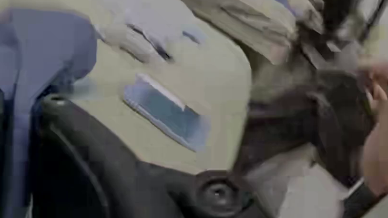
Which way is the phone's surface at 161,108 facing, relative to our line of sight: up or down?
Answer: Up.
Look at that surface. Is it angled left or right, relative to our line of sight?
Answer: Right.
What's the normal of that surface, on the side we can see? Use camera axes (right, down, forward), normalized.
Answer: x=0.53, y=-0.60, z=-0.59
